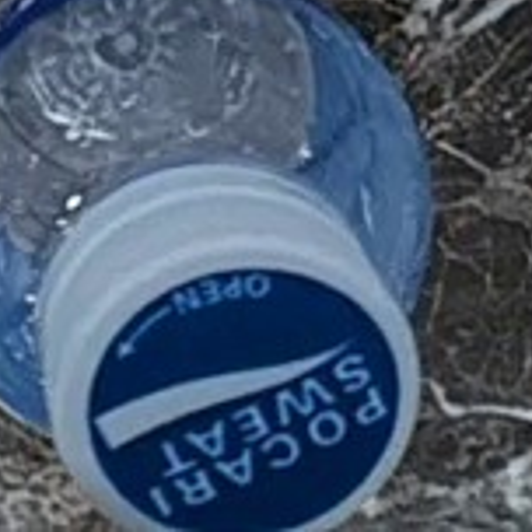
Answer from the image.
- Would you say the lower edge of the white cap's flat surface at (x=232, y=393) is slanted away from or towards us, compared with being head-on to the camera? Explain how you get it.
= Normal (right, down, forward): x=0.17, y=0.31, z=-0.93
Result: Away.
